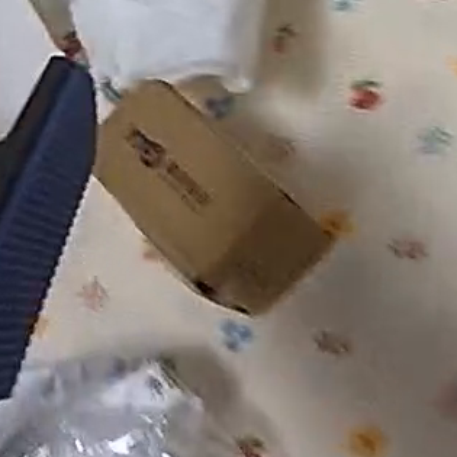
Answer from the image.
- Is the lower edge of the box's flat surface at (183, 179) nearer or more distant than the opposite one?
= Nearer.
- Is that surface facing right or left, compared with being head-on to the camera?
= Left.
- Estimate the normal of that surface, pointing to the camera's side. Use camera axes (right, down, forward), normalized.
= x=-0.42, y=-0.27, z=-0.86
